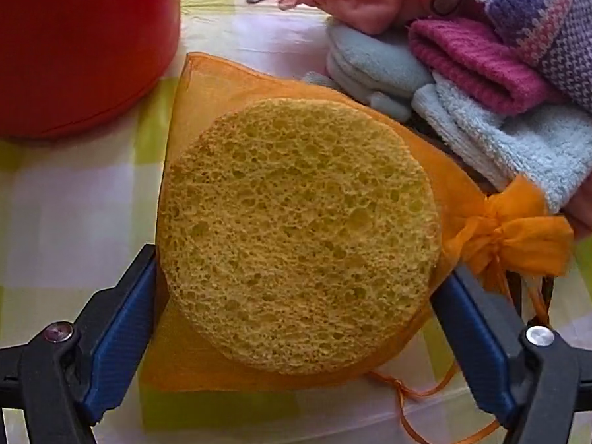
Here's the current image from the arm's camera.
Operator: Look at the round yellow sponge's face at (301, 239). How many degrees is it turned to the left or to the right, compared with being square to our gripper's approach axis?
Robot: Right by 2°
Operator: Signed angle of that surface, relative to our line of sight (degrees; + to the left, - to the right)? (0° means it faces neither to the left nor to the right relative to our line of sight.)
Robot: -3
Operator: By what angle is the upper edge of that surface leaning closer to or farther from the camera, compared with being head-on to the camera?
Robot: Farther by 5°
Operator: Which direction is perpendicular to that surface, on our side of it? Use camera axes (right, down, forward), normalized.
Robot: (0.03, -0.13, -0.99)
